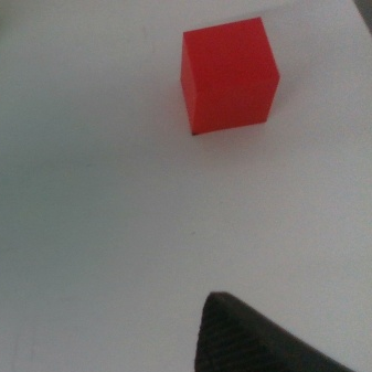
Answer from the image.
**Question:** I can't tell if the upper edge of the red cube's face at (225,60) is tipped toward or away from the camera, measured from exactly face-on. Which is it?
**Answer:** away

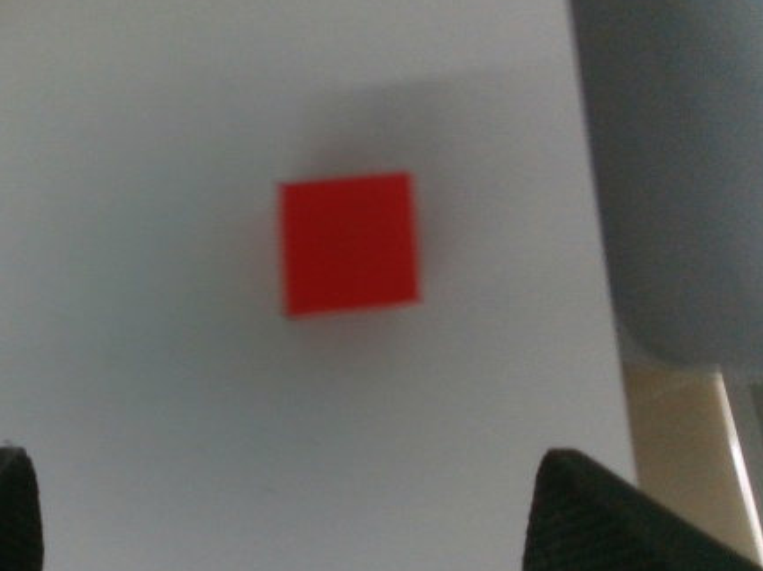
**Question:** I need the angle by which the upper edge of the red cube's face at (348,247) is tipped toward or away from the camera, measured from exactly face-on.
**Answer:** away by 4°

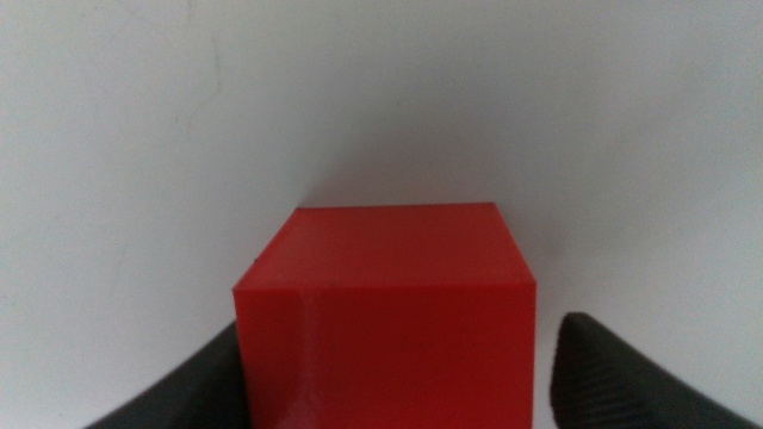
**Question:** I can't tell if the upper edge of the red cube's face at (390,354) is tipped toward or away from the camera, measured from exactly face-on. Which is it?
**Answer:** toward

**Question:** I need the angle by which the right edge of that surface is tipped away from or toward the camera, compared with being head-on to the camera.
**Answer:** toward by 2°

